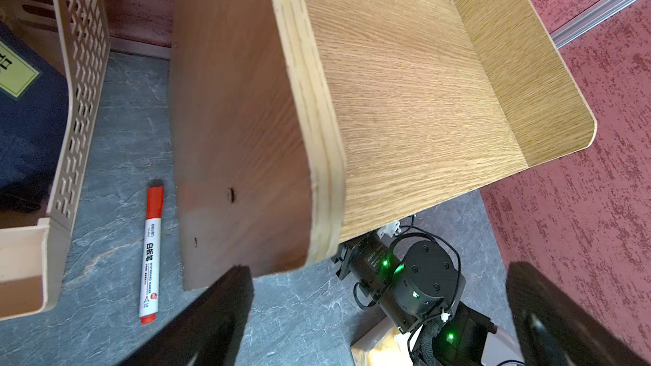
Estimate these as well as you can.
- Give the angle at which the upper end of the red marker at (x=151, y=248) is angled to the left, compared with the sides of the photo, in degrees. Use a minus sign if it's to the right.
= -4
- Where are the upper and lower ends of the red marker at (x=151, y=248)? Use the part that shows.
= (x=156, y=181) and (x=147, y=323)
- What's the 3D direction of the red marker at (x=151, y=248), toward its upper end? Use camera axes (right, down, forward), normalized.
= x=-0.17, y=-0.96, z=0.21
